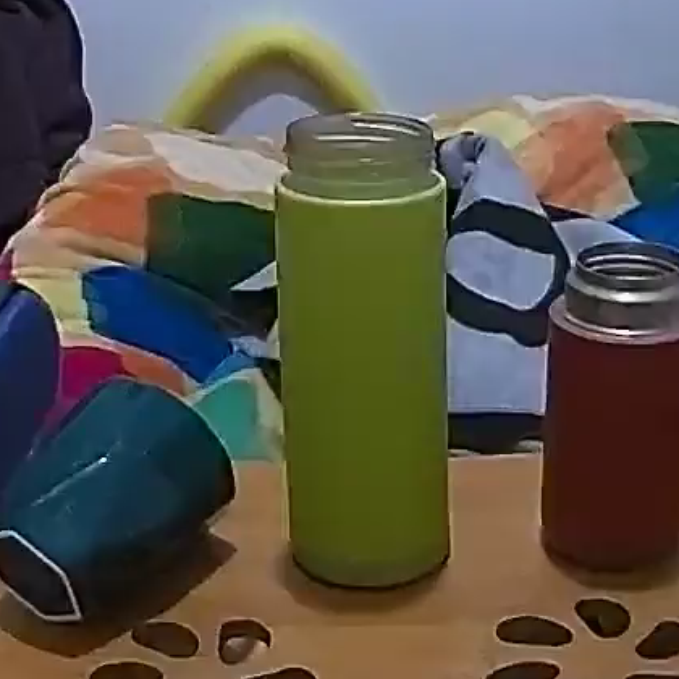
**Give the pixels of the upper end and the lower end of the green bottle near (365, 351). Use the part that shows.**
(363, 113) and (371, 587)

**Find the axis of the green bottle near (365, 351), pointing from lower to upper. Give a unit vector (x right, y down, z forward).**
[-0.01, -0.93, -0.37]

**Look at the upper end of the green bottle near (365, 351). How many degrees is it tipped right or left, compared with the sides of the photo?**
1 degree left

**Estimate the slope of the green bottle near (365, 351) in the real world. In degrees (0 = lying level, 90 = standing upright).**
87 degrees

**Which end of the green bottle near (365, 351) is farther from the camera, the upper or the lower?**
the lower end

